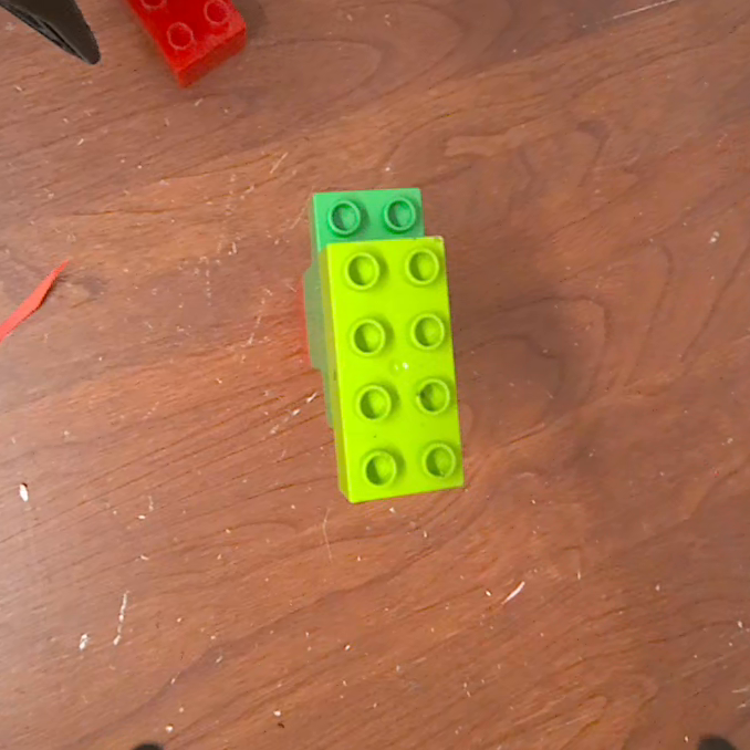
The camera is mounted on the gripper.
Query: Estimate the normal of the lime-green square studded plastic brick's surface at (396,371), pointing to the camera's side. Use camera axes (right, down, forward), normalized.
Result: (0.19, 0.00, -0.98)
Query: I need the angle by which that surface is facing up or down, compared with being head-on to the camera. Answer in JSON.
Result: {"direction": "none", "degrees": 0}
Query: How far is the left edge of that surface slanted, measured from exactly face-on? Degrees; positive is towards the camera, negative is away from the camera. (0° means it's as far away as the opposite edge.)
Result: 13
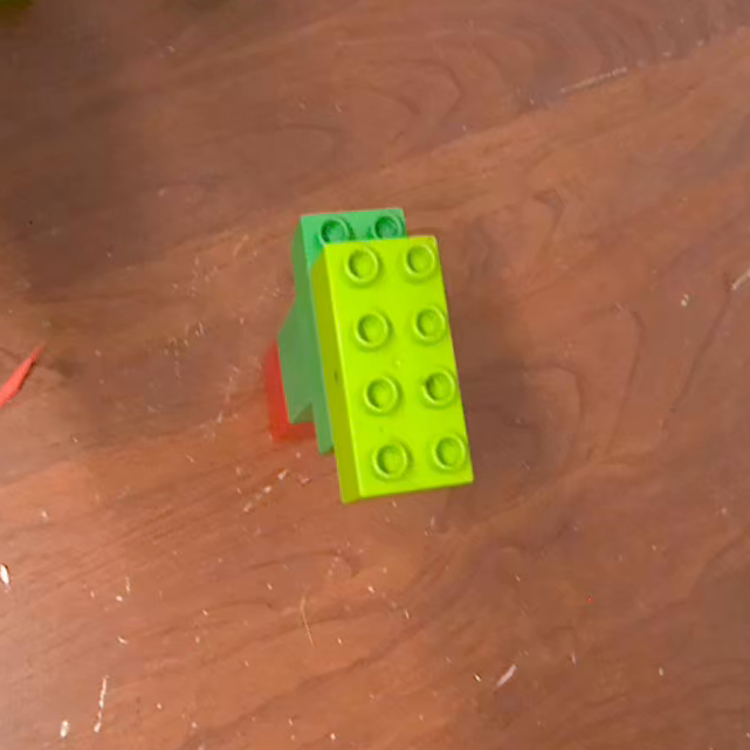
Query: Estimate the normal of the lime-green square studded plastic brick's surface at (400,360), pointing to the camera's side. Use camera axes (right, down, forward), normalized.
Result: (0.27, -0.24, -0.93)
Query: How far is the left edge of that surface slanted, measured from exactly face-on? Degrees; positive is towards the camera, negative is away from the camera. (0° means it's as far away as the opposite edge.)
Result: 18
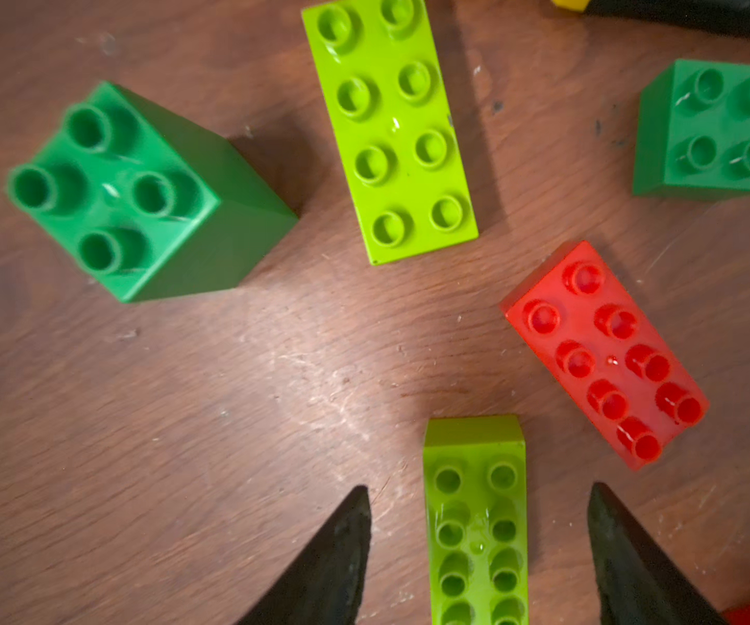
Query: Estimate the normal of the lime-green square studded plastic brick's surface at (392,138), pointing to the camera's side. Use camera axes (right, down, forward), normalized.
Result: (-0.20, 0.11, -0.97)
